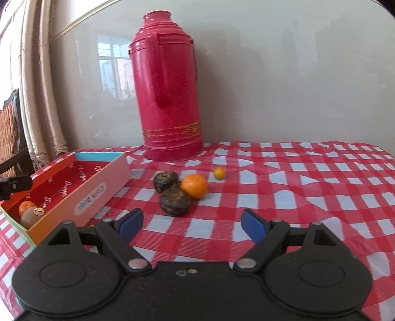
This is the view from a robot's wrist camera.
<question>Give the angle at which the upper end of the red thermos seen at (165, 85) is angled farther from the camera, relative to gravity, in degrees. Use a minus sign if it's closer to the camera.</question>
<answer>-2</answer>
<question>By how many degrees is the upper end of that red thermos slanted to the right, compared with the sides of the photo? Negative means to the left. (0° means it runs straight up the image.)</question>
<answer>-6</answer>
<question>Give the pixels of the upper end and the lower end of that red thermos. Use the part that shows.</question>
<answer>(158, 10) and (175, 161)</answer>
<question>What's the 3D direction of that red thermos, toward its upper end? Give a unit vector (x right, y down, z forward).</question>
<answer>(-0.07, -0.89, -0.44)</answer>
